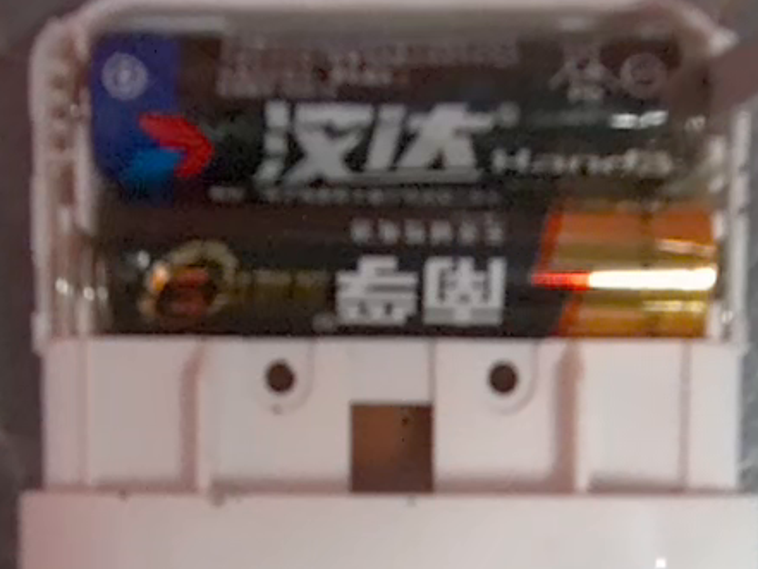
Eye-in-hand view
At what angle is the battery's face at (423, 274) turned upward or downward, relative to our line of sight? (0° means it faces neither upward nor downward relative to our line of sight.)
14° upward
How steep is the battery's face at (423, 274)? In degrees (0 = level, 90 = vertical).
5°
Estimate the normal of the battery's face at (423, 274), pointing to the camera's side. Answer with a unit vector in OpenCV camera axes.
(-0.01, -0.24, -0.97)
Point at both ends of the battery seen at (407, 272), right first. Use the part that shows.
(721, 275) and (97, 270)
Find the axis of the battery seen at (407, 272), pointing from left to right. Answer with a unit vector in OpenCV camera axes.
(1.00, 0.01, -0.01)
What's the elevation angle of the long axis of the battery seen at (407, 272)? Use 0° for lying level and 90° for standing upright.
2°
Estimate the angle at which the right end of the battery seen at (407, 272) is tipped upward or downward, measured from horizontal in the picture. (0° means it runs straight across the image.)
0°
